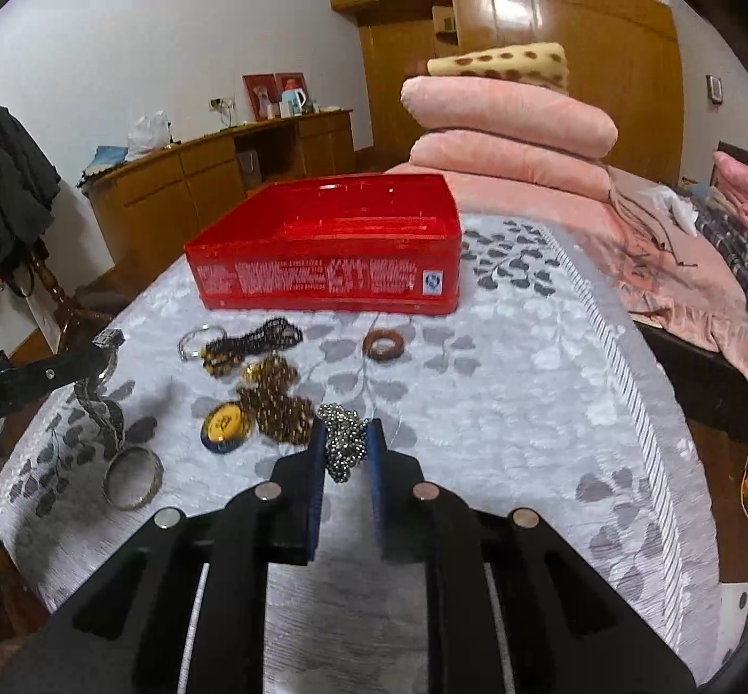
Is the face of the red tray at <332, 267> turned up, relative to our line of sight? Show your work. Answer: Normal (right, down, forward): x=-0.14, y=0.65, z=-0.75
Result: no
